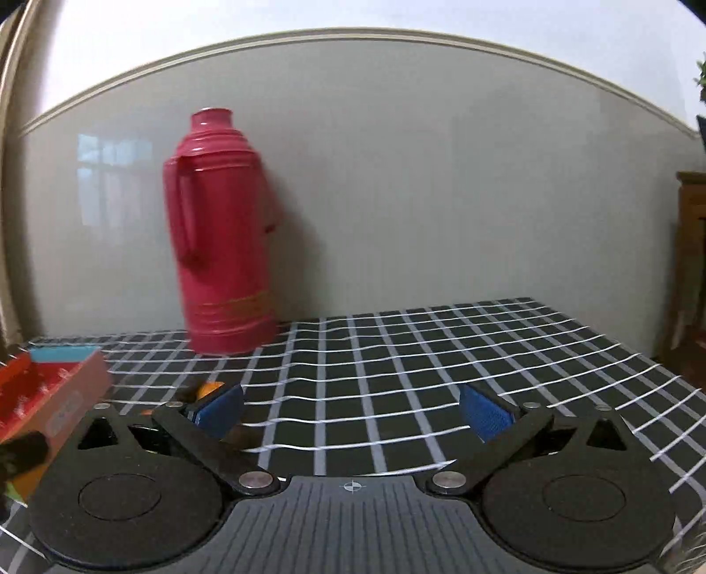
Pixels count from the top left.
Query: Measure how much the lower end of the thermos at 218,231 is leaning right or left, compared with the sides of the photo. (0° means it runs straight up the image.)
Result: 5° right
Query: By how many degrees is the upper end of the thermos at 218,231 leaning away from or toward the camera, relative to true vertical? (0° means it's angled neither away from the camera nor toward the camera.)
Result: 0°
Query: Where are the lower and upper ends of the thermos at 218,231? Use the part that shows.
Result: 235,355 and 214,107
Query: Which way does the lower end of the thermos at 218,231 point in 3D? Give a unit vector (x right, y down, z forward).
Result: [0.04, 0.97, 0.23]
